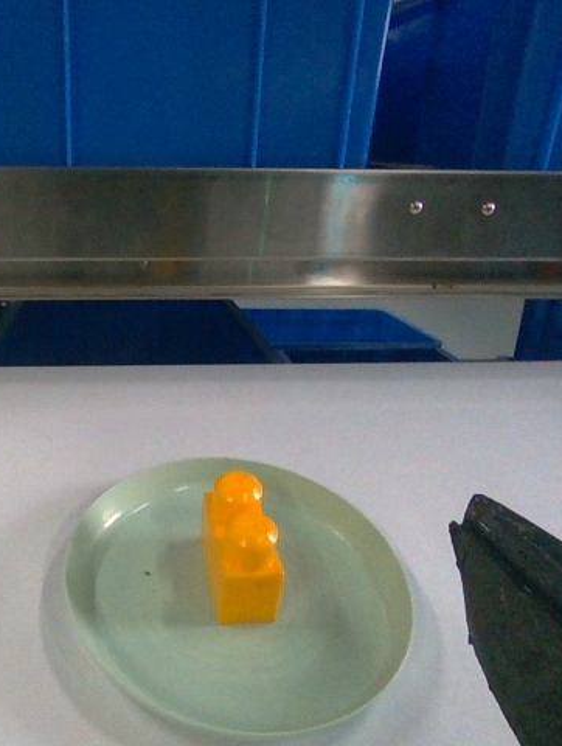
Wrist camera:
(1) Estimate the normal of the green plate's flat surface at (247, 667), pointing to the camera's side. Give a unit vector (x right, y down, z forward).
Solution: (0.13, -0.86, -0.50)
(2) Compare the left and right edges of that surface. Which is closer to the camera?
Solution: Left.
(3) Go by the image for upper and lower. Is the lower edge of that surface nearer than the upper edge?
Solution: Yes.
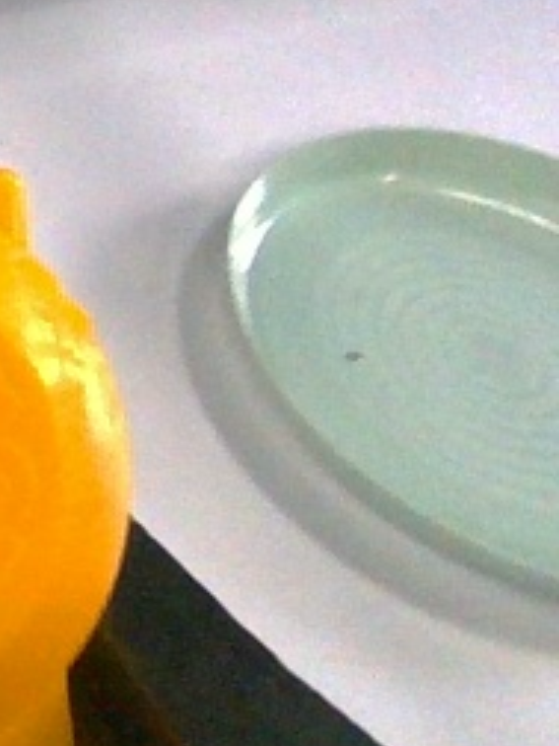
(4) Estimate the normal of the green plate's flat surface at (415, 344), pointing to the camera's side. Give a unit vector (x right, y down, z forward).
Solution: (0.35, -0.57, -0.74)
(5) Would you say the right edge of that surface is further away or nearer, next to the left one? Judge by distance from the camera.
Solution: Further away.
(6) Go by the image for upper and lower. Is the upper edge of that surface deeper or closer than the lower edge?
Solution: Deeper.
